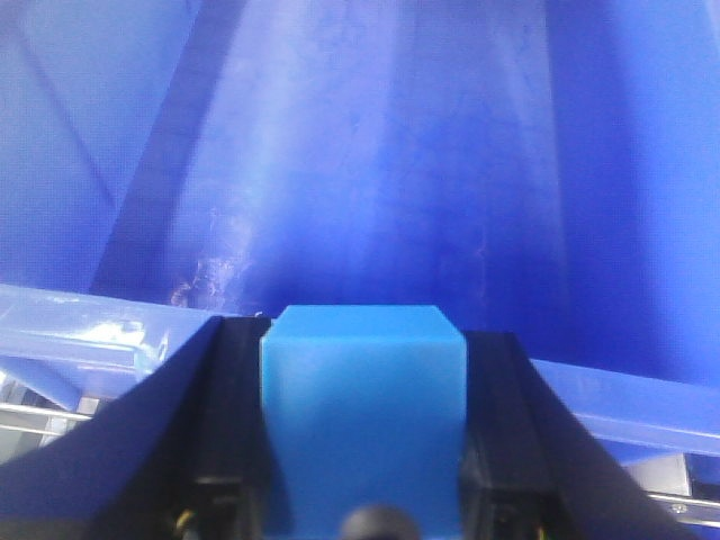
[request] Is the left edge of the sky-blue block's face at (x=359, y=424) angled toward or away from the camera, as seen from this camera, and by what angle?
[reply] Toward by 3°.
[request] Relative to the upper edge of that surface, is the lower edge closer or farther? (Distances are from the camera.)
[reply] Farther.
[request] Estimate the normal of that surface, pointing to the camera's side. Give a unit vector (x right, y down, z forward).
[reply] (0.05, 0.14, -0.99)
